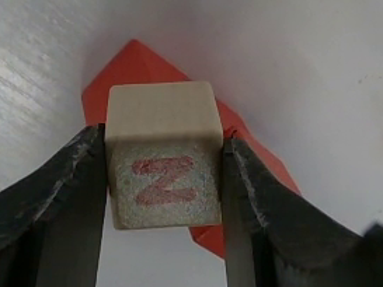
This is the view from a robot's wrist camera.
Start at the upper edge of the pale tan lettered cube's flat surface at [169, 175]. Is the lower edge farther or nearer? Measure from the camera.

farther

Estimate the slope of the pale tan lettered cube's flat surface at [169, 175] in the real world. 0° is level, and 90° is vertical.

12°

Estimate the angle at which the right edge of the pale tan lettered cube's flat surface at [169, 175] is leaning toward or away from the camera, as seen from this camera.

away by 5°

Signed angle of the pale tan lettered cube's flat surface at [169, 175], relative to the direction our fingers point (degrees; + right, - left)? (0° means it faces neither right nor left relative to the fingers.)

7

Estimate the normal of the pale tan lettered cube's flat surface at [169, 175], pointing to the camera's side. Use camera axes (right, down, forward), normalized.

(0.11, 0.52, -0.85)

